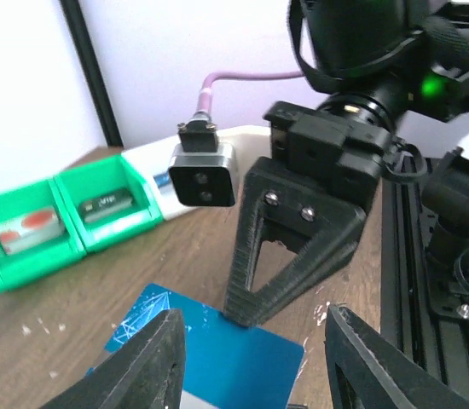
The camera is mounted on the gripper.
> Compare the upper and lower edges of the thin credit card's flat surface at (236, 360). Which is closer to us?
lower
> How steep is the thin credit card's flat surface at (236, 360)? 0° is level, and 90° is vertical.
15°
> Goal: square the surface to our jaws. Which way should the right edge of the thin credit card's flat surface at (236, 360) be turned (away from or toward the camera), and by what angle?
turn it 2° away from the camera
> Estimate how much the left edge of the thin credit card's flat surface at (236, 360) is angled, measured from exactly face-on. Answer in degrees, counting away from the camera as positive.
5
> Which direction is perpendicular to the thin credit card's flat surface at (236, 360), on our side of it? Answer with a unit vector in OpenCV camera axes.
(-0.09, -0.65, -0.75)
